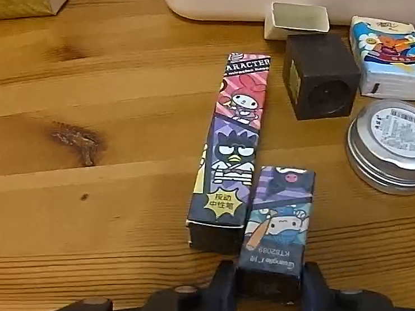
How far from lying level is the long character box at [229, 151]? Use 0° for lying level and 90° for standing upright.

1°

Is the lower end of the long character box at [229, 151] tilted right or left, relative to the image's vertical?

left

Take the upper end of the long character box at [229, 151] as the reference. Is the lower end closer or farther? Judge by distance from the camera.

closer

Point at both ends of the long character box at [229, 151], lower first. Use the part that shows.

[209, 251] and [251, 52]

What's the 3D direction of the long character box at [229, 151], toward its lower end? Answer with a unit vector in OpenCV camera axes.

x=-0.19, y=0.74, z=-0.64

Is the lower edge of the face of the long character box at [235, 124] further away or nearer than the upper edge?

nearer

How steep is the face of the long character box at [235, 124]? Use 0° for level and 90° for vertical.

1°

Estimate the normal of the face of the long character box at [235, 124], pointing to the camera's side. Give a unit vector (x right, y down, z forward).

x=-0.04, y=-0.64, z=-0.77

